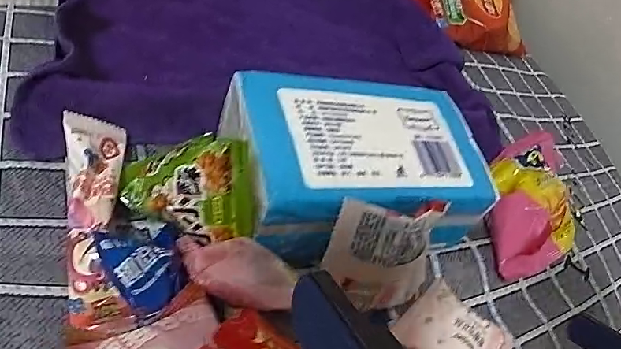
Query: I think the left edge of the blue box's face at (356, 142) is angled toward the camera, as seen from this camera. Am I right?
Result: Yes.
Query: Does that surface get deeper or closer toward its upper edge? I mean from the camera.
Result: Deeper.
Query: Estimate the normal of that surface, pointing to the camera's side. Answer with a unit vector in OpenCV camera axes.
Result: x=0.38, y=-0.58, z=-0.73
